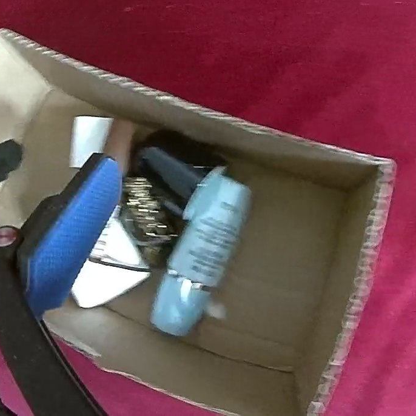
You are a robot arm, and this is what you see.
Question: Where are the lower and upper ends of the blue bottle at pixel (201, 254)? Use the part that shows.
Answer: (167, 334) and (235, 172)

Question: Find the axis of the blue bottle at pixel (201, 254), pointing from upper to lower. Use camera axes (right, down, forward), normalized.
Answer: [-0.38, 0.92, 0.02]

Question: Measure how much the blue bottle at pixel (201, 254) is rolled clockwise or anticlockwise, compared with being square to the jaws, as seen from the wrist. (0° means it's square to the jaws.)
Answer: 26° clockwise

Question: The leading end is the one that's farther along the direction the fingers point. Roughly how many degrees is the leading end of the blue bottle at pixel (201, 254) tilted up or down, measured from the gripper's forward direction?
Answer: 47° up

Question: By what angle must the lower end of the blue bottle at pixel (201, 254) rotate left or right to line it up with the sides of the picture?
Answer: turn it 23° right

